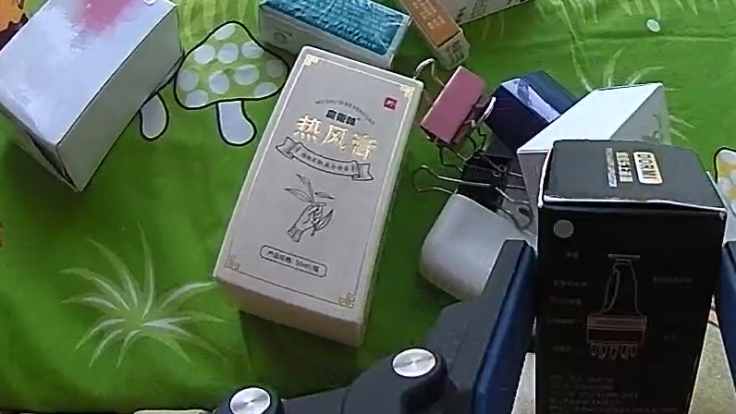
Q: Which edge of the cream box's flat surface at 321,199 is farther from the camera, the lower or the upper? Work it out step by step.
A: Normal (right, down, forward): [0.05, -0.37, -0.93]
Result: The upper edge.
